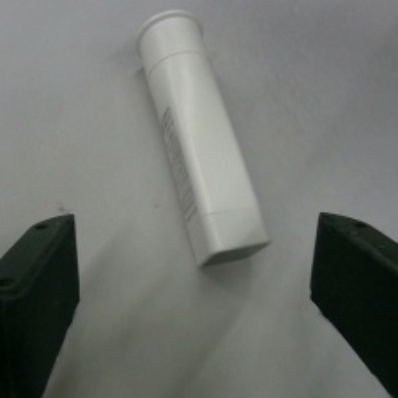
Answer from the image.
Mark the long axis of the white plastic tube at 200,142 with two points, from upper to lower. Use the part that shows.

161,13 and 235,259

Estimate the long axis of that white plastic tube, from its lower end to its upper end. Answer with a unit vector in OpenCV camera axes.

(-0.26, -0.91, 0.33)

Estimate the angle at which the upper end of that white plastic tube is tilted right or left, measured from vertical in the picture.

Left by 17 degrees.

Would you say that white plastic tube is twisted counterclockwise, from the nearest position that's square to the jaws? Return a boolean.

True

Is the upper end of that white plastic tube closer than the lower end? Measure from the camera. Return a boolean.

False

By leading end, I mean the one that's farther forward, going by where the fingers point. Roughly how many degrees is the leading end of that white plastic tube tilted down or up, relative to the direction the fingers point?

Up by 53 degrees.

